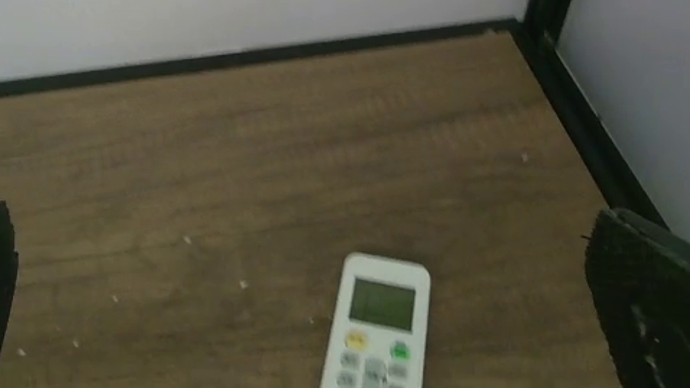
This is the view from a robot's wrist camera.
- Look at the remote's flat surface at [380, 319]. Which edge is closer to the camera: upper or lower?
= The lower edge
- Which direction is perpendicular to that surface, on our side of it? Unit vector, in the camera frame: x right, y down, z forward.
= x=-0.01, y=-0.59, z=-0.81
